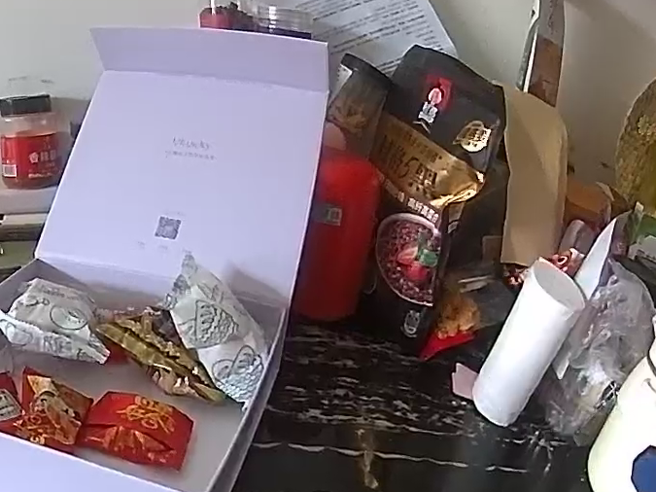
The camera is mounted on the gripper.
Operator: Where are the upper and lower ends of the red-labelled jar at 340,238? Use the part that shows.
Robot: 355,153 and 322,322
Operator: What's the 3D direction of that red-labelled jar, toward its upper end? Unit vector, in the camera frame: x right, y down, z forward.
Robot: [0.22, -0.93, -0.31]
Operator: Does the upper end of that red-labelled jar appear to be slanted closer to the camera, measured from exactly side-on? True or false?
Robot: True.
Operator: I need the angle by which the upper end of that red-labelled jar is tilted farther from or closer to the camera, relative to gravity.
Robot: 2 degrees farther.
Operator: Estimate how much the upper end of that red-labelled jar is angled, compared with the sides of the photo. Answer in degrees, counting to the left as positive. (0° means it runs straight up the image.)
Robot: -11
